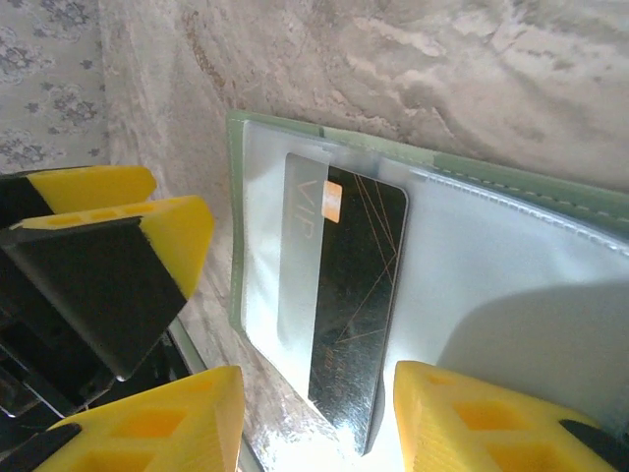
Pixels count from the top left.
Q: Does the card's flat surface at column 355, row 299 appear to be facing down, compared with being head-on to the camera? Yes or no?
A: yes
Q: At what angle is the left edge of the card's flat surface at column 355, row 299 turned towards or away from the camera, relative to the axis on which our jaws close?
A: 54 degrees away
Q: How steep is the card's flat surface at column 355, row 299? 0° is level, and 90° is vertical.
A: 1 degree
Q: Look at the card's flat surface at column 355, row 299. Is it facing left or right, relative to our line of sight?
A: left
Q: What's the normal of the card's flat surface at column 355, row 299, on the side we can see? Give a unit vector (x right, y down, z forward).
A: x=-0.81, y=0.15, z=-0.56
